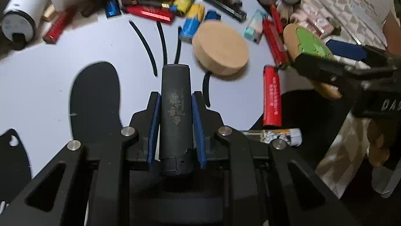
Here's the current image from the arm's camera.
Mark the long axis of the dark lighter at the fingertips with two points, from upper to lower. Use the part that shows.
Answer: x=176, y=64 and x=176, y=177
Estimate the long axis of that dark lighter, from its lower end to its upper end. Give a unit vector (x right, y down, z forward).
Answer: (-0.06, -0.95, 0.29)
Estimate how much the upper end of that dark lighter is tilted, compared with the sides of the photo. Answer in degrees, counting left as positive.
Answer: 0
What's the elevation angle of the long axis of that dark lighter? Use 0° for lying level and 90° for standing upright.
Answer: 3 deg
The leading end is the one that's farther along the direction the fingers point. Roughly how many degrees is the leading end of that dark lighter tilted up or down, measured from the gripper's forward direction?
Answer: up by 38 deg
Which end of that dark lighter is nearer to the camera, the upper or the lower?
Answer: lower
